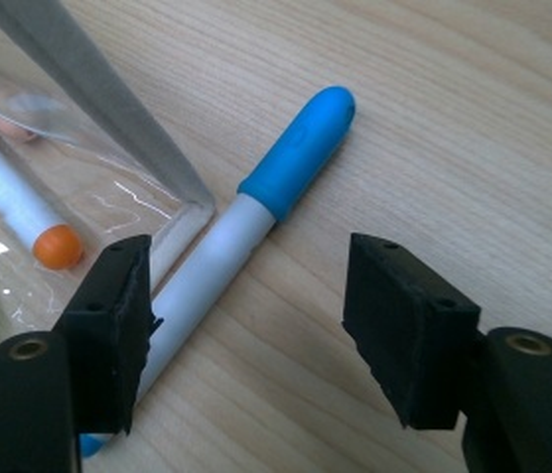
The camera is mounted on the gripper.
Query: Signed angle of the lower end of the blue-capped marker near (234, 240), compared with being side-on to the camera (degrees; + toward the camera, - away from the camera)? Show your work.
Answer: Ends: lower (125, 388); upper (346, 89)
Axis, upper to lower (right, down, forward): x=-0.58, y=0.80, z=-0.17
Result: 7
